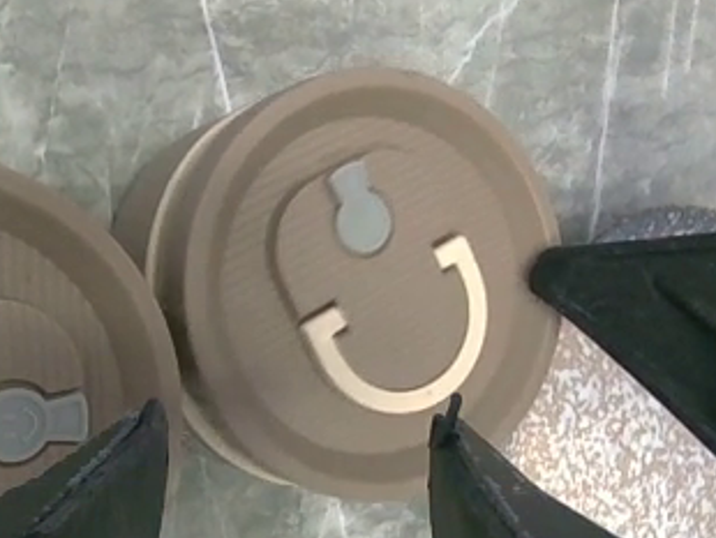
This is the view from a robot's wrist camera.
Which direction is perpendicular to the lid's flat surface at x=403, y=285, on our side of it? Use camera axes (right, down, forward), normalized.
x=0.47, y=0.02, z=-0.88
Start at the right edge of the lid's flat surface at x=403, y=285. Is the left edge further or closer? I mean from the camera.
closer
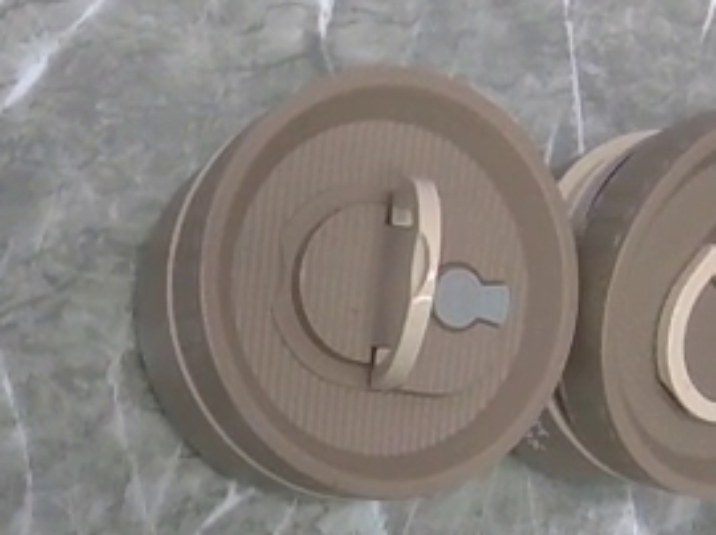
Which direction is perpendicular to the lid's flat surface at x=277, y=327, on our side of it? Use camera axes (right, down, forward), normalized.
x=0.45, y=-0.13, z=-0.88
